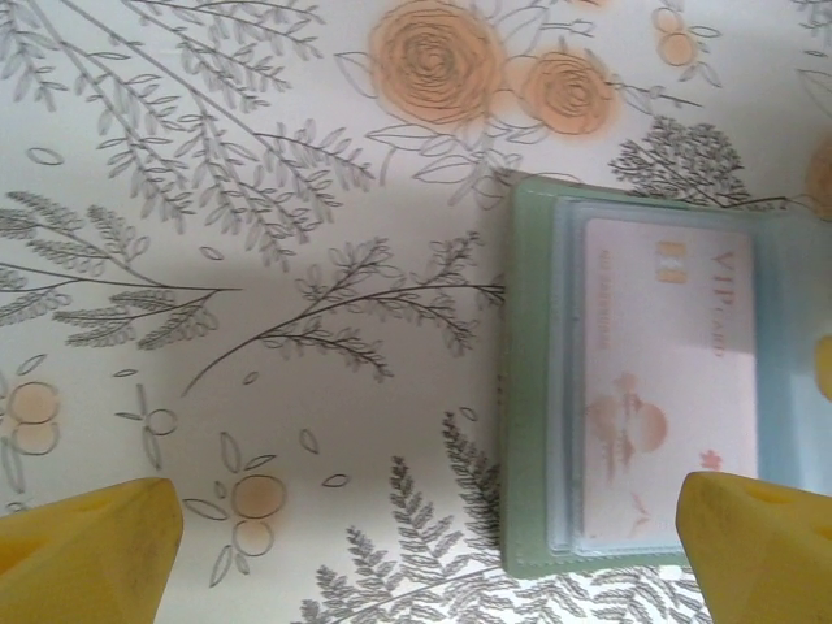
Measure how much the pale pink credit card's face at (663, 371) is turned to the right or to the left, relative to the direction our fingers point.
15° right.
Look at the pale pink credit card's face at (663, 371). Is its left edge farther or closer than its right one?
Closer.
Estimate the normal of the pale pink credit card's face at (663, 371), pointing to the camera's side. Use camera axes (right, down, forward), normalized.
[0.19, -0.14, -0.97]
